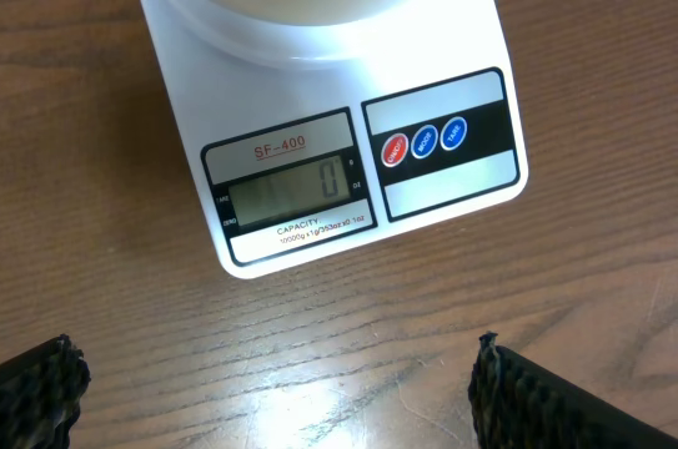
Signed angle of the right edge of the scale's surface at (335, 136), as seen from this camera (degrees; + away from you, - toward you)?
14
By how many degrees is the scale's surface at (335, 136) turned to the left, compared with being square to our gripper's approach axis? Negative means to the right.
-7
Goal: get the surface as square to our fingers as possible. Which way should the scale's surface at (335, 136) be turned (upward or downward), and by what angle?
turn it downward by 20°
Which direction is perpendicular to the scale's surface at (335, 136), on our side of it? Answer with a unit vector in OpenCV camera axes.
x=0.25, y=0.11, z=-0.96
